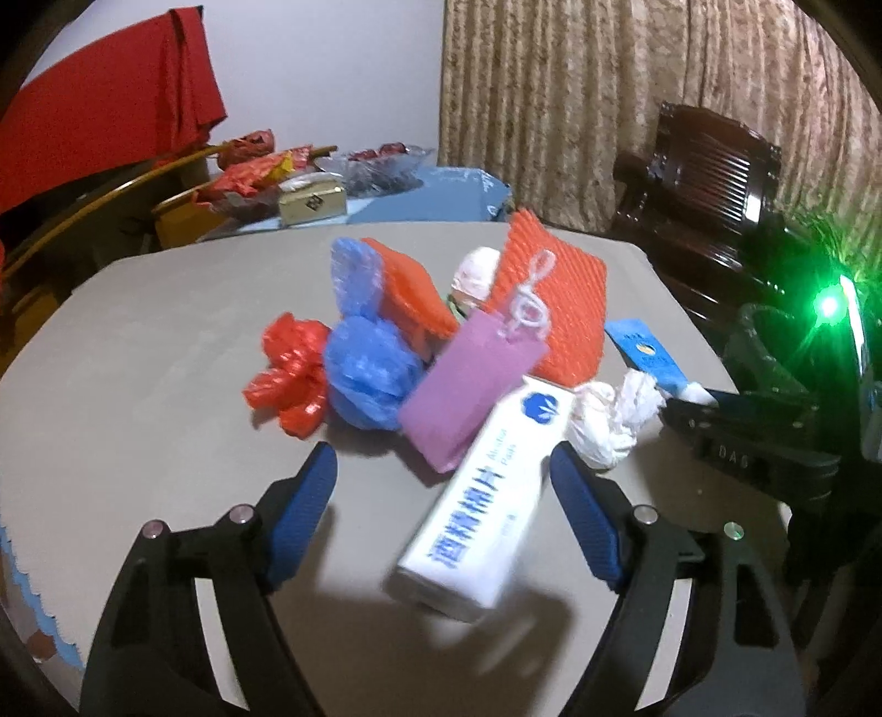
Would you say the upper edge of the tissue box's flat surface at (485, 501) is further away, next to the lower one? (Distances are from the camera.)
yep
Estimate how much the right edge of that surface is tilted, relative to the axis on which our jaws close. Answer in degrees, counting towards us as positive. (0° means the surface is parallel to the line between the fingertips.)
-3
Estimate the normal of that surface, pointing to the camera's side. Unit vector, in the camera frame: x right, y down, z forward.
[0.07, -0.74, -0.67]
